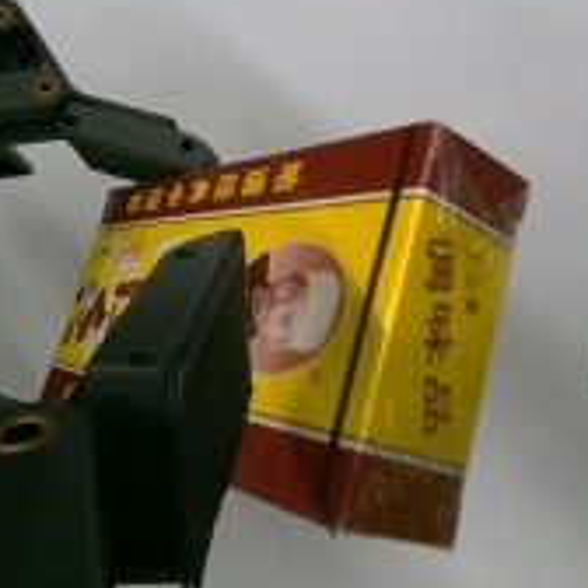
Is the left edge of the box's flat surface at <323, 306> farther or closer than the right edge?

farther

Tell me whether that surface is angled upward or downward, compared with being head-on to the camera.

upward

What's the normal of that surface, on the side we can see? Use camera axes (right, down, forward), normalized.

(-0.75, -0.29, -0.59)

